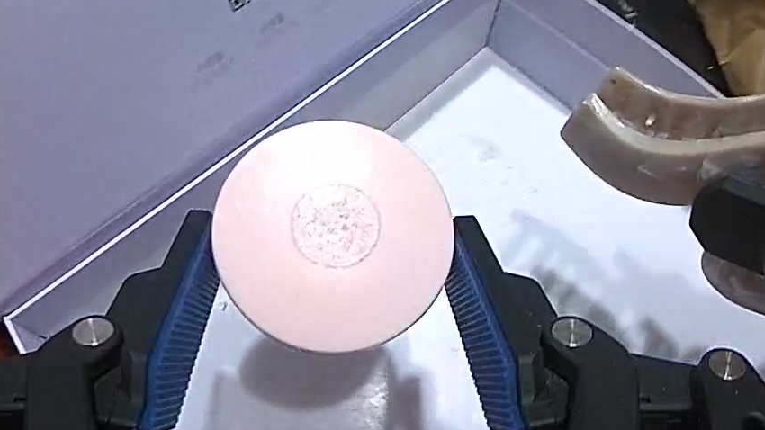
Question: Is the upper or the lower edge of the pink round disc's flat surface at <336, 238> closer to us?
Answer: The lower edge.

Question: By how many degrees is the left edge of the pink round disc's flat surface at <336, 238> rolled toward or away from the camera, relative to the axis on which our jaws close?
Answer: 2° toward the camera.

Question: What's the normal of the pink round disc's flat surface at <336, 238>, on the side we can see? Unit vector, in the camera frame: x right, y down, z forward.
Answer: (0.14, -0.27, -0.95)

